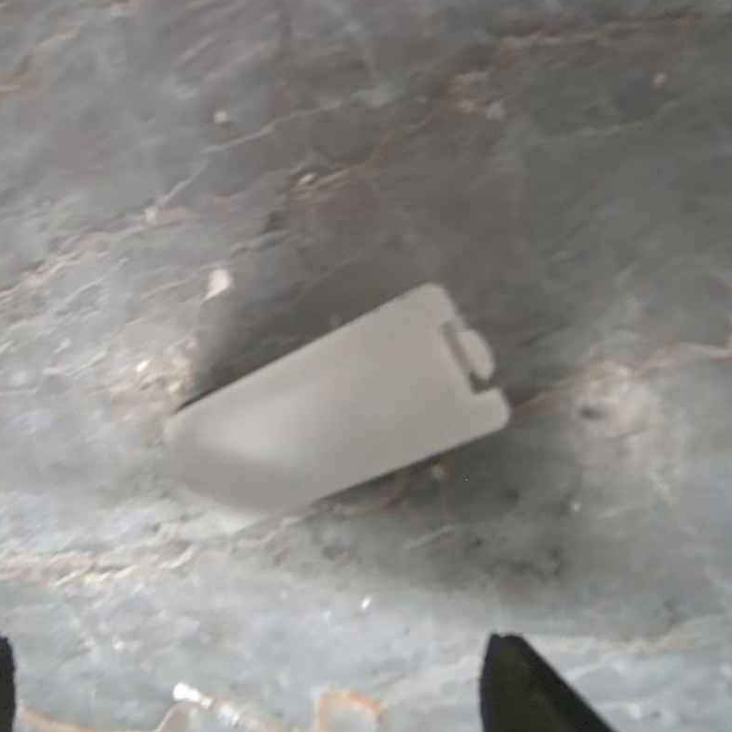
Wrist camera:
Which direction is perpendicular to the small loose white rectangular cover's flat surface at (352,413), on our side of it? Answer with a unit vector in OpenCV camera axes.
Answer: (-0.20, 0.39, -0.90)
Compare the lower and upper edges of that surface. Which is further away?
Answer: the lower edge
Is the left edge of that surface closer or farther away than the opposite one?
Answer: farther away
